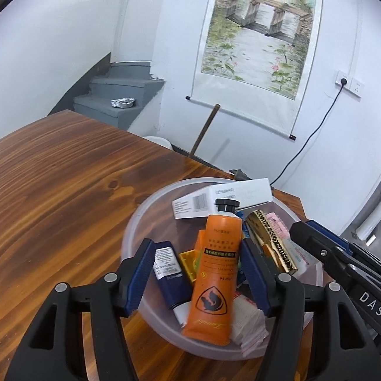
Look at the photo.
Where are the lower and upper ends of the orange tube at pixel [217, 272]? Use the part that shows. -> [203, 343] and [228, 199]
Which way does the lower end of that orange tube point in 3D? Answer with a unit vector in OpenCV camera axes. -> [-0.16, 0.95, -0.25]
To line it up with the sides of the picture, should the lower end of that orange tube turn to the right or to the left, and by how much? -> turn it right by 10°
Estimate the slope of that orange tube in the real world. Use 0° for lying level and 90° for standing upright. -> 36°
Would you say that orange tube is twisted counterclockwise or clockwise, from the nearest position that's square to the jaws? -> CW
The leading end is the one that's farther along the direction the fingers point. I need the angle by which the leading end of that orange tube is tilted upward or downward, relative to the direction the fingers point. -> up by 61°
